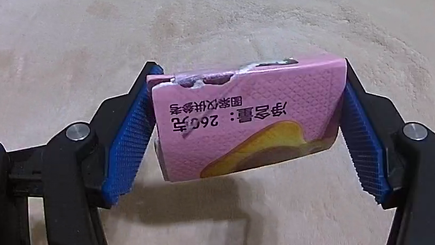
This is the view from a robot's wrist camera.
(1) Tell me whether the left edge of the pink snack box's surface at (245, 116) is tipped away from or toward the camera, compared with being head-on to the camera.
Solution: Toward the camera
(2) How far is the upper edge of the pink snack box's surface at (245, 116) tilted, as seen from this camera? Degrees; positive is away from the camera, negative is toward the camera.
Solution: -33
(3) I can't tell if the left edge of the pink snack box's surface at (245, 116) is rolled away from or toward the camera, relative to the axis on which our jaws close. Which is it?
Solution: Toward the camera
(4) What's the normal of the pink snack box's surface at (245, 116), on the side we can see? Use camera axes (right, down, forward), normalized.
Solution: [0.15, 0.55, -0.82]
